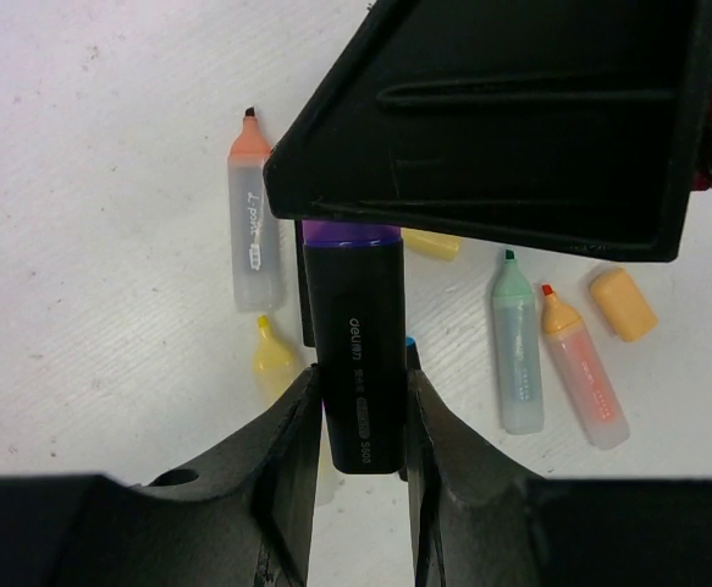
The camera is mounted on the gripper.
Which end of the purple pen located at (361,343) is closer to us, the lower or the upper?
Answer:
upper
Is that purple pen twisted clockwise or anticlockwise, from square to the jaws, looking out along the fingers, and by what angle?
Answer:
3° anticlockwise
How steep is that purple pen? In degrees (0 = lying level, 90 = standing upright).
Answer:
16°
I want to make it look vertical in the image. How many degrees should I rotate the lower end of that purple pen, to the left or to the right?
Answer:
turn it 4° left
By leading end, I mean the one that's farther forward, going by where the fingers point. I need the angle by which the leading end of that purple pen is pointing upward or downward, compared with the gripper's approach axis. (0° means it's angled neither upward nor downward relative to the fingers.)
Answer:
60° up
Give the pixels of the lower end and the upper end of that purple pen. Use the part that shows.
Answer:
(370,474) and (352,218)
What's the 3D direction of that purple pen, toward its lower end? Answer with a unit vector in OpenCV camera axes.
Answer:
x=0.07, y=0.95, z=0.30
